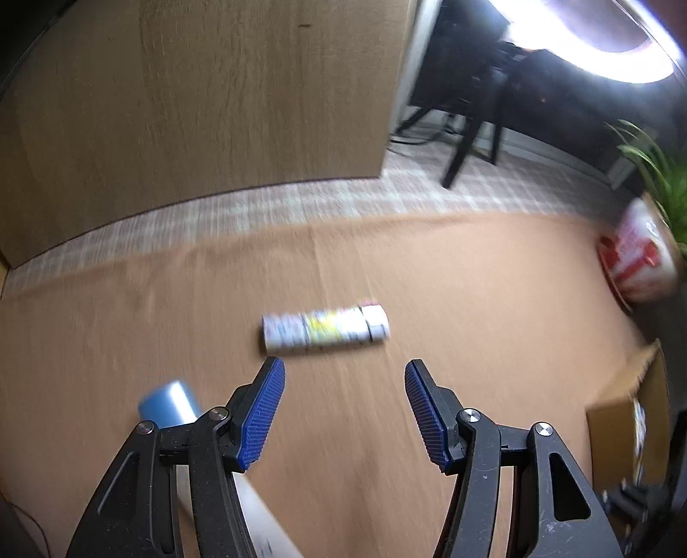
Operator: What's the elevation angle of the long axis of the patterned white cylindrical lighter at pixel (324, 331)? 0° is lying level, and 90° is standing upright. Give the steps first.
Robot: Ends: left (259, 337); right (389, 323)
Axis, right to left (right, down, forward): (-0.98, 0.09, -0.18)
Up: (0.12, -0.48, -0.87)
Result: 0 deg.
